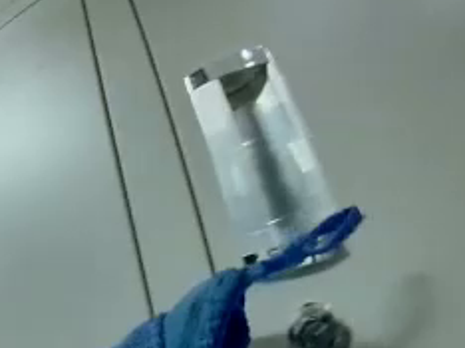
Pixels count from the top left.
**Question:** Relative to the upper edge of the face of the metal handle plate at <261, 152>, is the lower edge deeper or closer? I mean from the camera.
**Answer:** closer

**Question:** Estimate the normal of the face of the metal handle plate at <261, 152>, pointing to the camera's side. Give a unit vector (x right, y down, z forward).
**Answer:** [-0.12, -0.33, -0.94]

